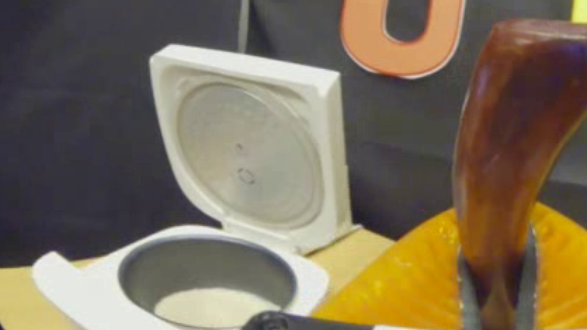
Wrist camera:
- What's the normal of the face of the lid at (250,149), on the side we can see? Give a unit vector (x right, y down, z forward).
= x=-0.50, y=0.40, z=-0.77
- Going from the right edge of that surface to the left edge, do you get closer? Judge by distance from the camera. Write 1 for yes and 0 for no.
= 0
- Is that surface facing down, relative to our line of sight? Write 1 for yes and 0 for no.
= 1
